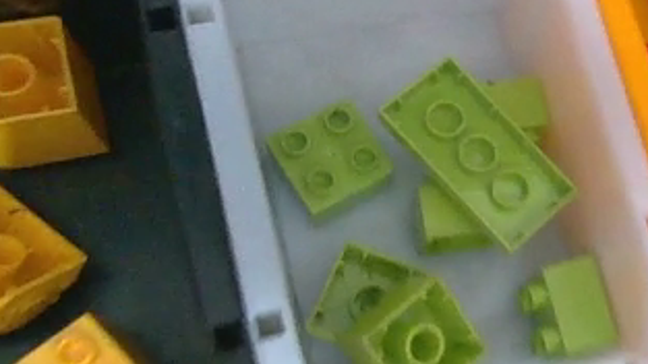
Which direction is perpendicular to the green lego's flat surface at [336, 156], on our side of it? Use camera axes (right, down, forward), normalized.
(-0.02, -0.30, -0.95)
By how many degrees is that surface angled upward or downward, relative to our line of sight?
19 degrees up.
